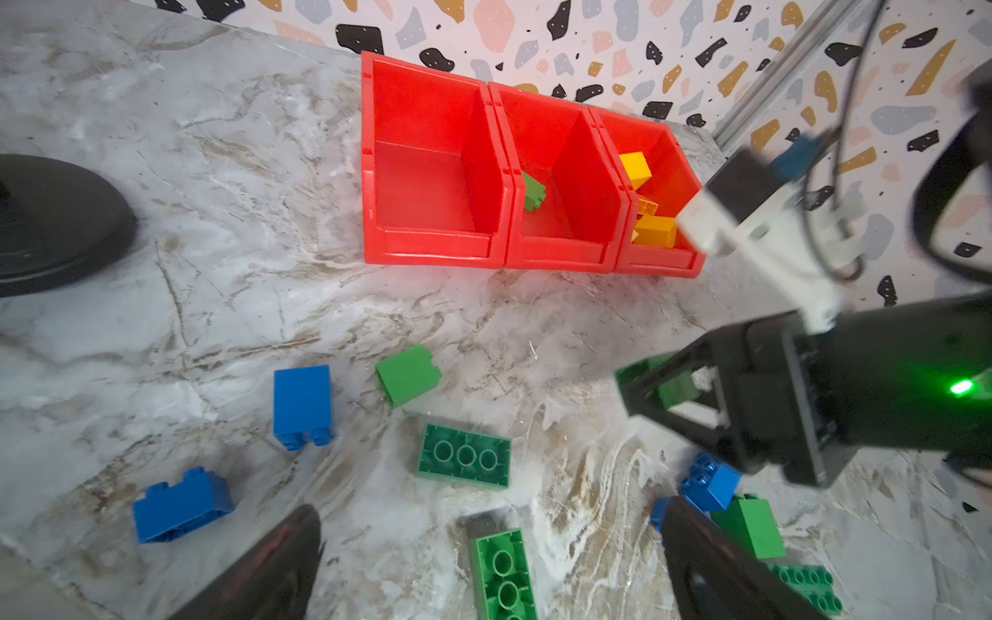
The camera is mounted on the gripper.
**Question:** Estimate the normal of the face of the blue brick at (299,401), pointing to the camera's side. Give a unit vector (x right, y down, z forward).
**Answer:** x=0.31, y=-0.50, z=-0.81

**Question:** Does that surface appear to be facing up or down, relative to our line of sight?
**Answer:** up

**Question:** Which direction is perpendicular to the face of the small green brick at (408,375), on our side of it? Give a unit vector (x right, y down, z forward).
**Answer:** x=0.31, y=-0.50, z=-0.81

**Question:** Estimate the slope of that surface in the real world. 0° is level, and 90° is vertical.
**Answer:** 0°

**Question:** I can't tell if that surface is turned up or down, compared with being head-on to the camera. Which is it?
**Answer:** up

